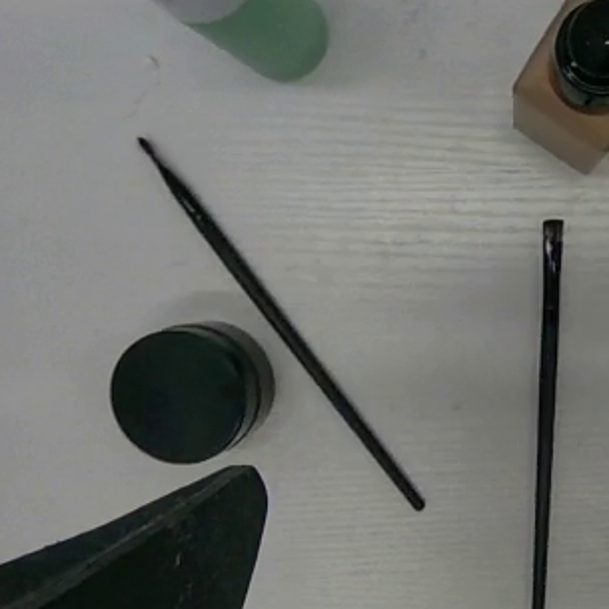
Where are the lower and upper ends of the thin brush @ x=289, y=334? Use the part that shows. x=421, y=508 and x=140, y=138
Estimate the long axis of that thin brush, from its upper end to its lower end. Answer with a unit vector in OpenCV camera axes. x=0.58, y=0.80, z=-0.10
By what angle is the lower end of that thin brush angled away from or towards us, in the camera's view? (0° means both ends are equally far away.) 5° towards us
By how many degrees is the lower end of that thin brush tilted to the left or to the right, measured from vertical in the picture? 37° to the right
